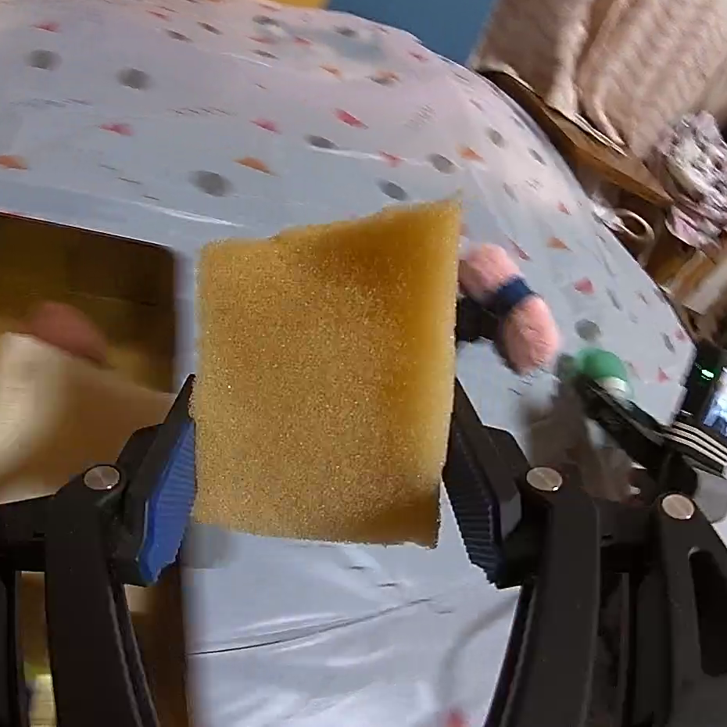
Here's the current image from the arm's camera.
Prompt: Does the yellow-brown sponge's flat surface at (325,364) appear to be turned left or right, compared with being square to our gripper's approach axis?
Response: left

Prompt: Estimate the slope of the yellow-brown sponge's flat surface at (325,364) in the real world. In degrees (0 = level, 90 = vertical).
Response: 52 degrees

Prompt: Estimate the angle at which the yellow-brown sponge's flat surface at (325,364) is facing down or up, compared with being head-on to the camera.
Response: 6 degrees down

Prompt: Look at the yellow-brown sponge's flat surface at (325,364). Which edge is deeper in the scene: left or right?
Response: left

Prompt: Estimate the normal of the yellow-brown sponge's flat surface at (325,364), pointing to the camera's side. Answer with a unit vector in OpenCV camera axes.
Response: [-0.12, 0.10, -0.99]

